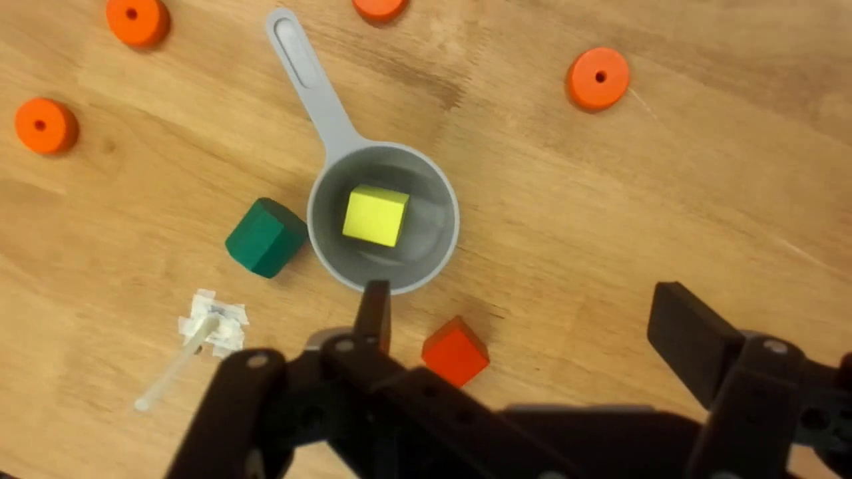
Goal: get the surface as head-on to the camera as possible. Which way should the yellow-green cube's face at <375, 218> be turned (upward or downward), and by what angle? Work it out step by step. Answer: Normal (right, down, forward): x=-0.09, y=0.13, z=-0.99
Result: turn it upward by 5°
